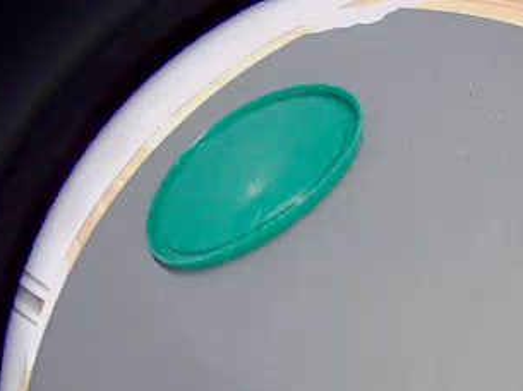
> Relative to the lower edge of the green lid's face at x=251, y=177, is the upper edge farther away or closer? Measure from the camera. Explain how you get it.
Normal (right, down, forward): (-0.38, -0.58, -0.72)
Result: Farther away
